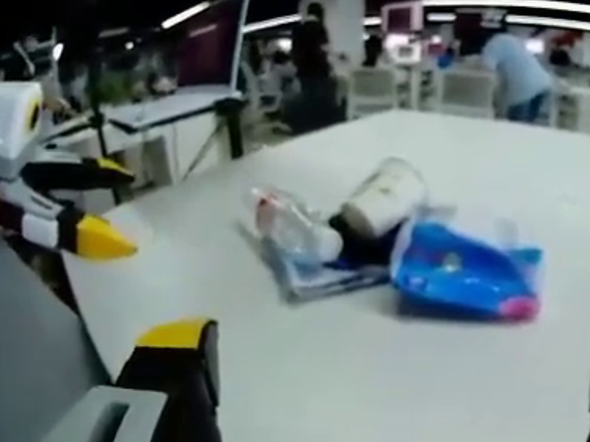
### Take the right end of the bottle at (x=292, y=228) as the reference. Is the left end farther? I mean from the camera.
yes

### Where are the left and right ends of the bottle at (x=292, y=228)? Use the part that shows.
(x=252, y=191) and (x=334, y=262)

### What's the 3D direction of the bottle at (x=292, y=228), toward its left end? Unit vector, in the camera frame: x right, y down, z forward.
x=-0.61, y=-0.50, z=0.61

